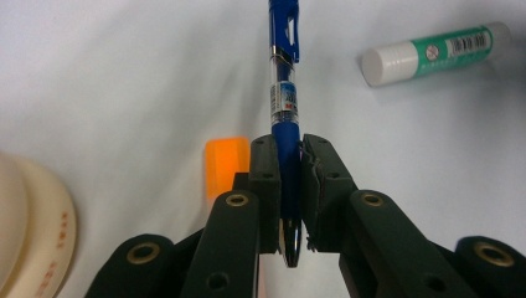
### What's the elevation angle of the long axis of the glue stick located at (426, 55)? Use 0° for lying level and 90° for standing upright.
2 deg.

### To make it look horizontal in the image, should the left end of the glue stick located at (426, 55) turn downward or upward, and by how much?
Turn it 13 deg up.

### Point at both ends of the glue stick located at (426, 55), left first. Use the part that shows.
(362, 70) and (510, 36)

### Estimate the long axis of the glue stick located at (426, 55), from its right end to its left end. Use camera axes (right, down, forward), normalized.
(-0.97, 0.24, -0.07)

